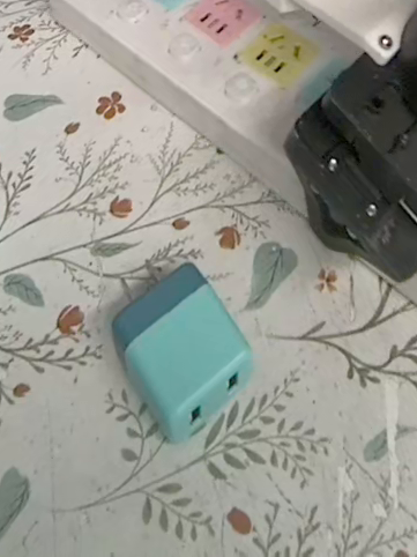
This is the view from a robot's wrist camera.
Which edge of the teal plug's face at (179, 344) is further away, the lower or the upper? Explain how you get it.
Normal (right, down, forward): x=-0.02, y=-0.45, z=-0.89
Result: The upper edge.
